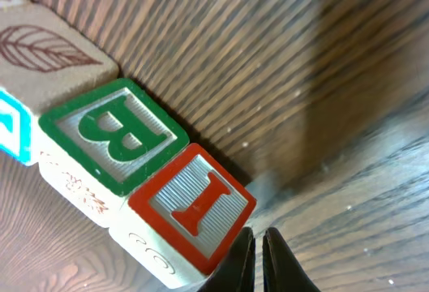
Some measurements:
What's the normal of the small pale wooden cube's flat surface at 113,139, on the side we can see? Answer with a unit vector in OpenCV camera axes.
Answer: (0.40, -0.46, -0.79)
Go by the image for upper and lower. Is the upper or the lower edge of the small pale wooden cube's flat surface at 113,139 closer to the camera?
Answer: the lower edge
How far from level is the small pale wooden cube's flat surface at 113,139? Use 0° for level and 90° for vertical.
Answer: 83°
